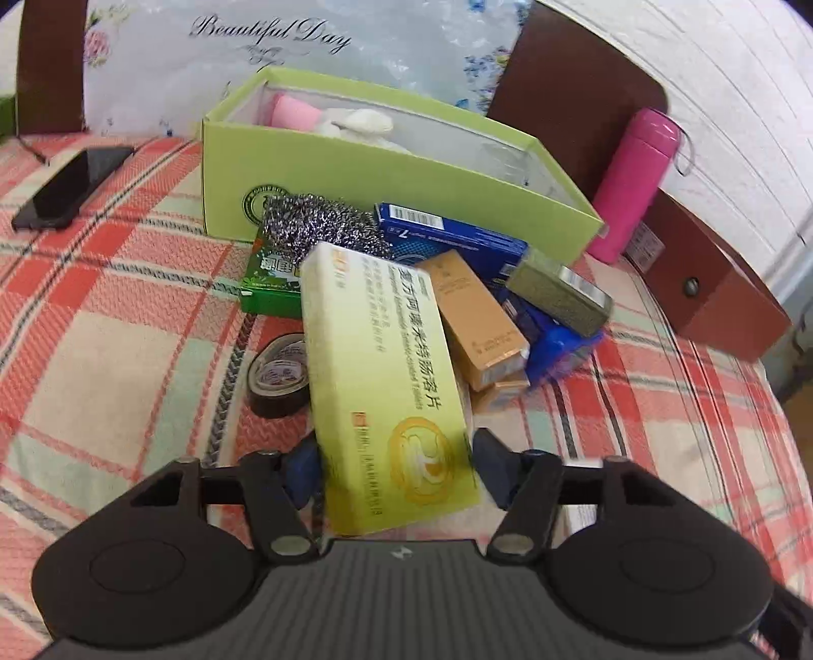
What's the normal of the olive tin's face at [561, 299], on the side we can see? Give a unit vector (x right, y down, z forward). (-0.43, 0.48, -0.77)
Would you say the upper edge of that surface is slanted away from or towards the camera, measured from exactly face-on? Towards.
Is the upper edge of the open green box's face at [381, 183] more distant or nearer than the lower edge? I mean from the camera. Nearer.
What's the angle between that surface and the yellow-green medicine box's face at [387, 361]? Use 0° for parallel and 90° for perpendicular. 76°.
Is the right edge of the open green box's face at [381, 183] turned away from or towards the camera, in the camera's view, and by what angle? Away by 1°.
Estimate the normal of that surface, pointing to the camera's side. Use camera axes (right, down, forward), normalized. (0.07, 0.78, -0.63)
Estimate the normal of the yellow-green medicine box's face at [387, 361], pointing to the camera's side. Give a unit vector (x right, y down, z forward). (0.55, -0.36, -0.75)
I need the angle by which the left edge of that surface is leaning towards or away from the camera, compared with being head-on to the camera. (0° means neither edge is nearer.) Towards by 32°.
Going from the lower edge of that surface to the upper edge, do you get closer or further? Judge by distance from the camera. Further.
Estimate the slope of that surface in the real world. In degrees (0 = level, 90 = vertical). 21°.
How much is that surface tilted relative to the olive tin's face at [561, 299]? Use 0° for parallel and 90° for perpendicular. 80°.
